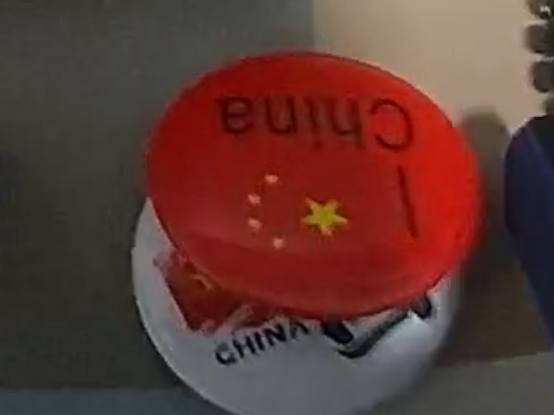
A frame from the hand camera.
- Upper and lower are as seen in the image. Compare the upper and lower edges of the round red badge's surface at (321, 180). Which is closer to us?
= Lower
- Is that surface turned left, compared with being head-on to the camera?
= No
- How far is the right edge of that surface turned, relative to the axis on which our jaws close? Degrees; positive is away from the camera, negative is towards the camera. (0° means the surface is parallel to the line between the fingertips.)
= 4
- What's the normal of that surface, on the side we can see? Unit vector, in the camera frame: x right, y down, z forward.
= x=0.12, y=-0.52, z=-0.84
